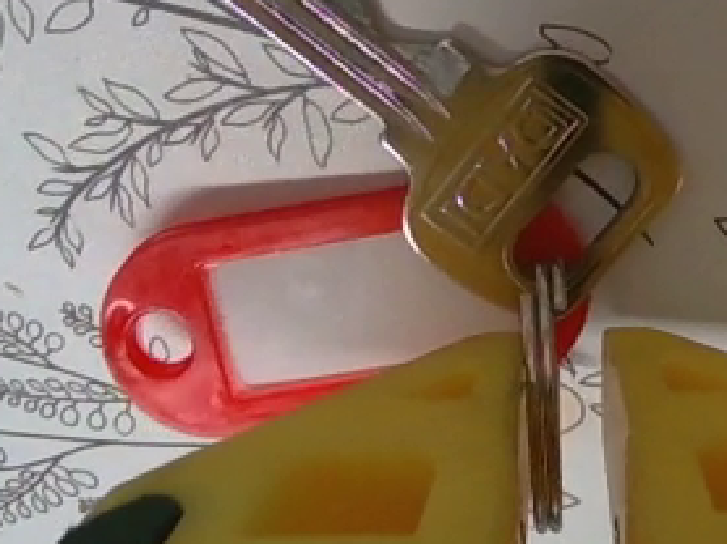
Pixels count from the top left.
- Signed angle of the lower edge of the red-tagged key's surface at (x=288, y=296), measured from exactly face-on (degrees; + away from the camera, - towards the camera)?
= 38
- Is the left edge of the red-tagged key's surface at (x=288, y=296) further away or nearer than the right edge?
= further away
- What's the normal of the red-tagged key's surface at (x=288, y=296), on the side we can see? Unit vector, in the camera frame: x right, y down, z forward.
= (-0.20, 0.58, -0.79)
